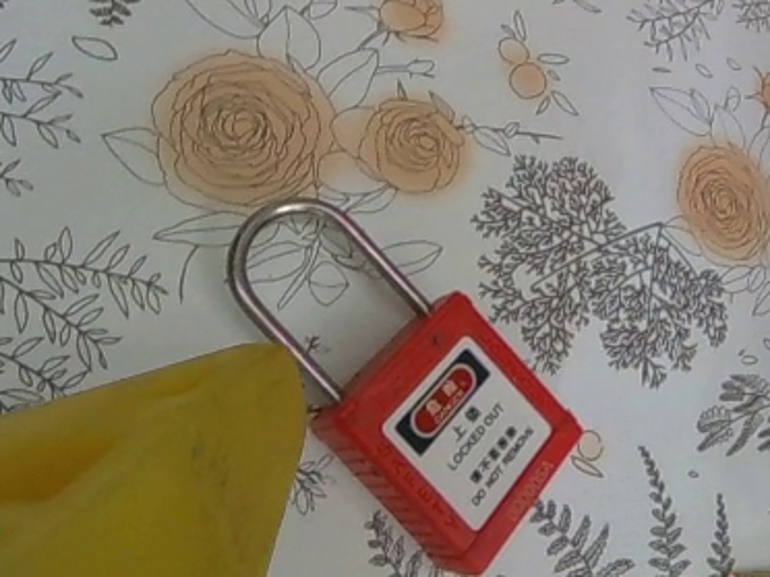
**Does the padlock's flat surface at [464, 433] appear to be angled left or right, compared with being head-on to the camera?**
Right

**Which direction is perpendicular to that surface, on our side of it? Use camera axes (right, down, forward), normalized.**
x=0.30, y=-0.18, z=-0.93

